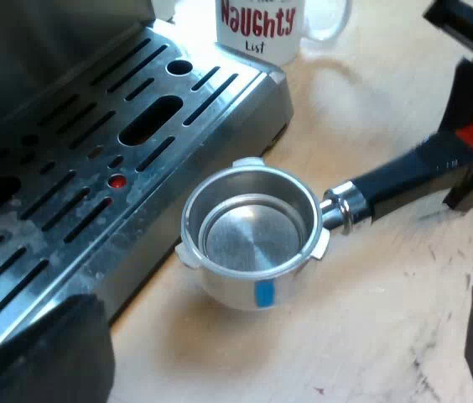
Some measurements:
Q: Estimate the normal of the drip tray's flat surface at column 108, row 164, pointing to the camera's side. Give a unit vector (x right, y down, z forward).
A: x=-0.01, y=-0.64, z=-0.77
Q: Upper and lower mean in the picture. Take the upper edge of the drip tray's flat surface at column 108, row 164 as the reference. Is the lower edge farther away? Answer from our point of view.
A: no
